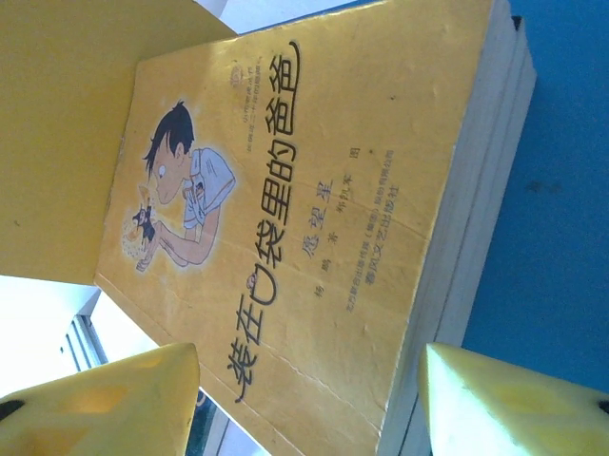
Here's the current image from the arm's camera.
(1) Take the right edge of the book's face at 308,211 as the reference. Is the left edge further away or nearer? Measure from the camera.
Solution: Further away
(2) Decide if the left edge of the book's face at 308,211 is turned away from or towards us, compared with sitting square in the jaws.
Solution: Away
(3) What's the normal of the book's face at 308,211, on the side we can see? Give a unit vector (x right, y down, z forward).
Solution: x=-0.68, y=-0.12, z=-0.72
